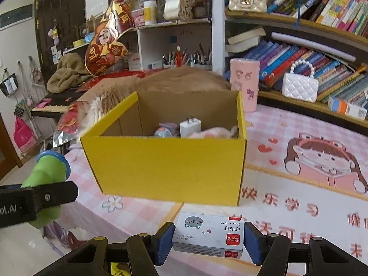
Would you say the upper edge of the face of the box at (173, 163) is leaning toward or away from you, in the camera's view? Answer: toward
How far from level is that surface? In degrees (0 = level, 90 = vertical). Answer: 90°
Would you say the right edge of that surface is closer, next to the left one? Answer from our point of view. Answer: yes
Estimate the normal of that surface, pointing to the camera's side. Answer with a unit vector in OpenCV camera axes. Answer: (-0.20, 0.50, -0.84)
